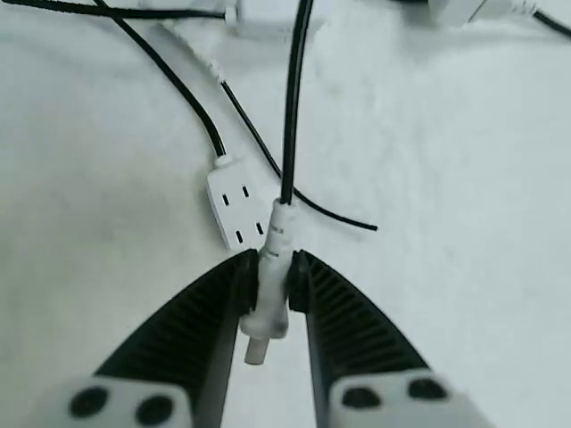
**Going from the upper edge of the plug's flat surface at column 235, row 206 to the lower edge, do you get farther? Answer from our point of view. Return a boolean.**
false

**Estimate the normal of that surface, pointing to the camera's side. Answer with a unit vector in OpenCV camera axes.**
x=0.04, y=-0.15, z=-0.99

